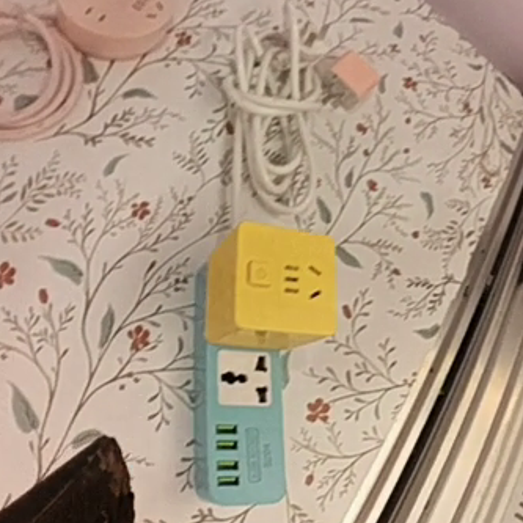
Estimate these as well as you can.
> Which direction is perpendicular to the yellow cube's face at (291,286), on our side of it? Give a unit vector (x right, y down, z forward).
x=0.35, y=-0.28, z=-0.89
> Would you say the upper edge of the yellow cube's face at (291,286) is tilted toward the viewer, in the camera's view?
No
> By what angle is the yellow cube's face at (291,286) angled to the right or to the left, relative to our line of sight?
To the right by 24 deg
